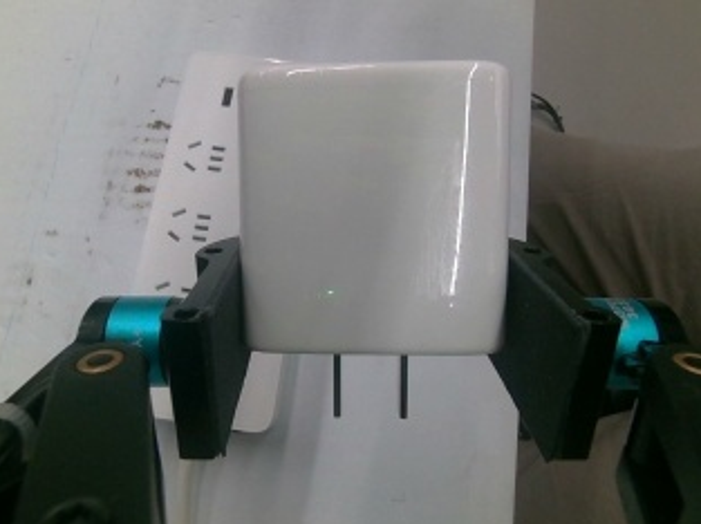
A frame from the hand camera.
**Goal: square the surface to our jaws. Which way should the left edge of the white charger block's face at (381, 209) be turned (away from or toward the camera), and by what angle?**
turn it 3° toward the camera

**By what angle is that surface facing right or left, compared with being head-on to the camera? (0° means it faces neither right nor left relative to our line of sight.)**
3° right

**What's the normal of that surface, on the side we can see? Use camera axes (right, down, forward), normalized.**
(0.00, 0.10, -0.99)

